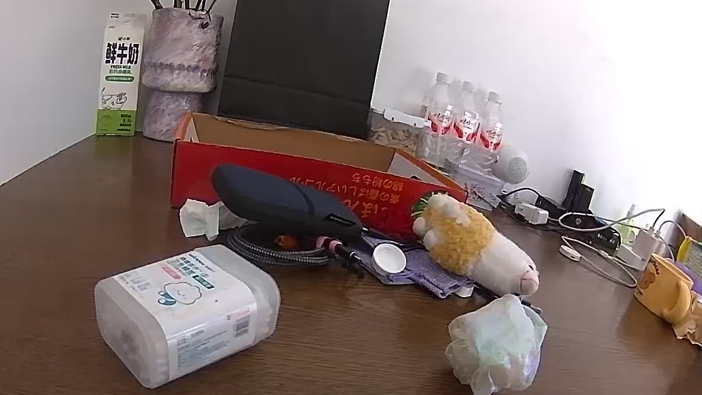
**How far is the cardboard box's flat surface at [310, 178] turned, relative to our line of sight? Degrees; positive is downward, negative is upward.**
17

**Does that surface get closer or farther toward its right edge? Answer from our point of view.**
Farther

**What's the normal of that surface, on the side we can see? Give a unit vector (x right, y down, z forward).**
x=0.29, y=0.34, z=-0.90

